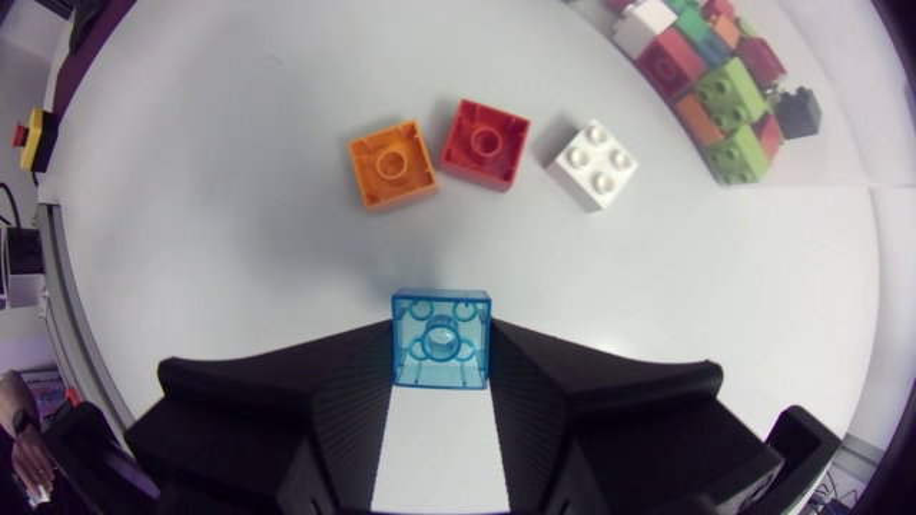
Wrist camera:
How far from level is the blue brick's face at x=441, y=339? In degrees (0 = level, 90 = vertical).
1°
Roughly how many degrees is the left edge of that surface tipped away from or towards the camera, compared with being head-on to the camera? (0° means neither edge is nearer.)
3° away
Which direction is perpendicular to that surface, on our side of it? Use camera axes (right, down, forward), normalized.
[0.00, 0.02, -1.00]
